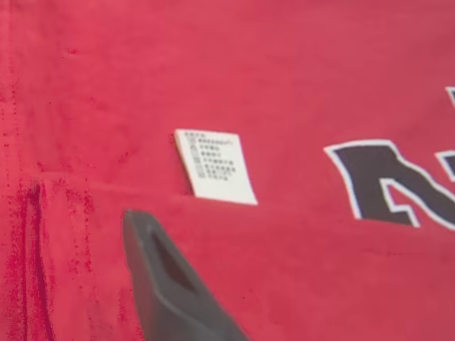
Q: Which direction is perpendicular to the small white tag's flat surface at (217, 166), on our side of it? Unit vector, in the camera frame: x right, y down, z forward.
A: (0.46, -0.54, -0.71)
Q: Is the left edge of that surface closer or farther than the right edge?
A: closer
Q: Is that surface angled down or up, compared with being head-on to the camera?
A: up
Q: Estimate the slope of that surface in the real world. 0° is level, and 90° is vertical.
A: 3°
